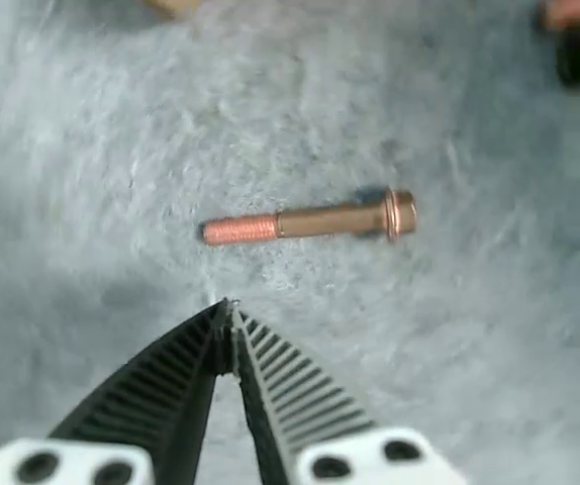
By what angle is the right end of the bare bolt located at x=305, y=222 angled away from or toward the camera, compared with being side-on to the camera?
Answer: 7 deg toward
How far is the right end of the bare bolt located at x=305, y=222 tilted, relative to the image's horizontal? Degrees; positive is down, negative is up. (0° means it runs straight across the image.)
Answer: -7
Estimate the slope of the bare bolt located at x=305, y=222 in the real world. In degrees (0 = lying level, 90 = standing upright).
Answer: 1 deg
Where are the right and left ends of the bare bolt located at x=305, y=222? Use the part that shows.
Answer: x=416, y=209 and x=199, y=235
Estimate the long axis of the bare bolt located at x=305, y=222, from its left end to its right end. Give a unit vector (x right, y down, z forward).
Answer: x=0.98, y=-0.11, z=-0.16
